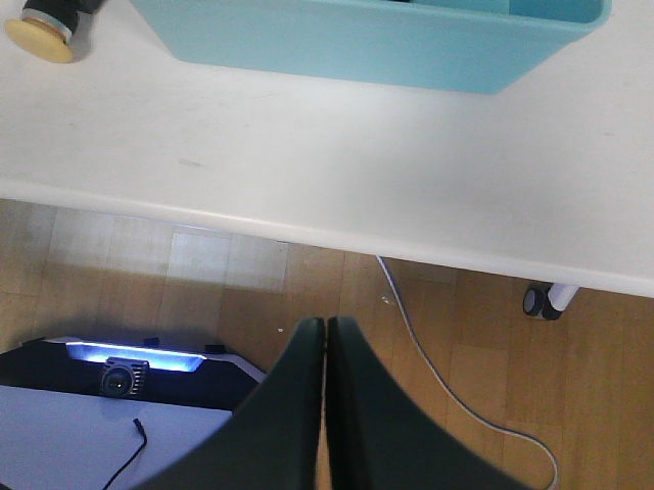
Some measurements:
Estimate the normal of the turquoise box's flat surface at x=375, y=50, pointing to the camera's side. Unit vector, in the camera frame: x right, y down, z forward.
[-0.09, 1.00, 0.00]
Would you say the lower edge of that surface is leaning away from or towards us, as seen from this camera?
Away from us.
